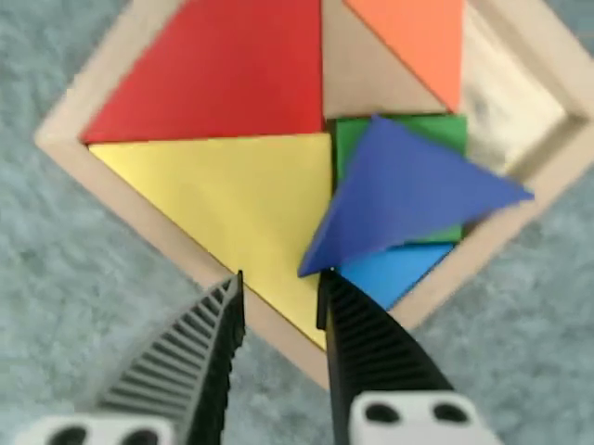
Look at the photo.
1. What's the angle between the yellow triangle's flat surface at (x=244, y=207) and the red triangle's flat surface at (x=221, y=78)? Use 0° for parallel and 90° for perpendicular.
2°
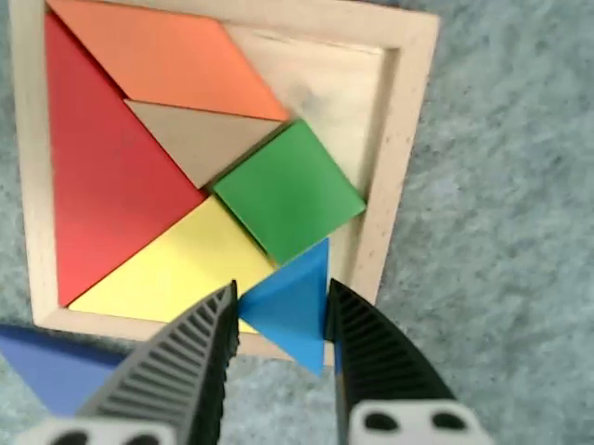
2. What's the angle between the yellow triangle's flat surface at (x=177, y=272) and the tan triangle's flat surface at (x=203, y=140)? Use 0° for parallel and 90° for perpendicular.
1°
